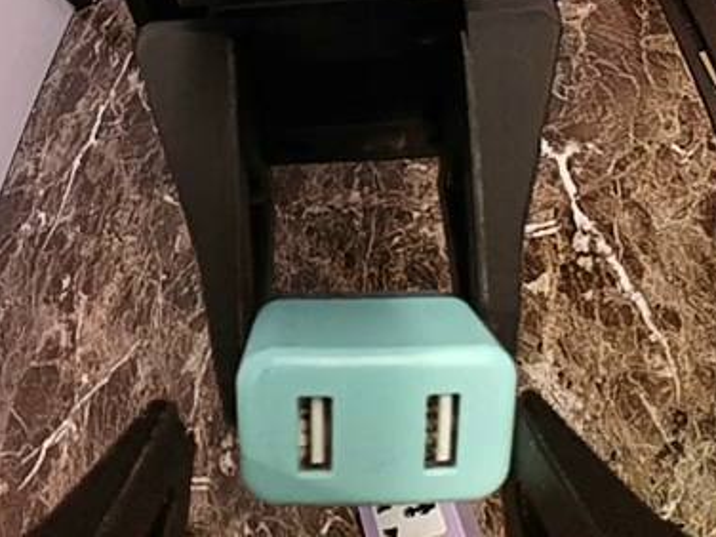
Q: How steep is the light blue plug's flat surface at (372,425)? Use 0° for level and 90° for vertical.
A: 44°
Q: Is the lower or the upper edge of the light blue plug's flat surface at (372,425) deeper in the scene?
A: lower
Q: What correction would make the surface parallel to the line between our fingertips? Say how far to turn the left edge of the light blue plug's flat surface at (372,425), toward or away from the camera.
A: turn it away from the camera by 1°
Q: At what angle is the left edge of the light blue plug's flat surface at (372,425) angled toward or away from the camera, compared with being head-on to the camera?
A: toward by 4°
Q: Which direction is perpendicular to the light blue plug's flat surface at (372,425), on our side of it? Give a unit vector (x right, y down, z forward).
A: [0.04, 0.16, -0.99]
